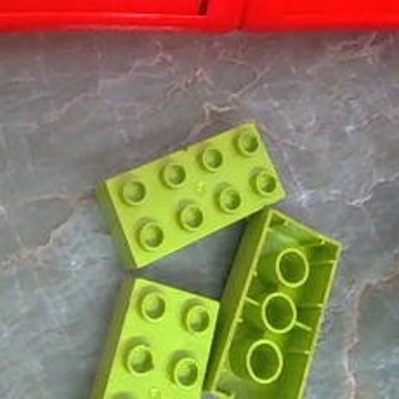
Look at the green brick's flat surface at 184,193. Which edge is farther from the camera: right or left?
Right

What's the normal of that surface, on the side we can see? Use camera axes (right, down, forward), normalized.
(0.33, -0.15, -0.93)

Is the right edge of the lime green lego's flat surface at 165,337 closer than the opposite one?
No

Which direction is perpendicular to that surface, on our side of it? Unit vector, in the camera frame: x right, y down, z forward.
(0.31, -0.14, -0.94)

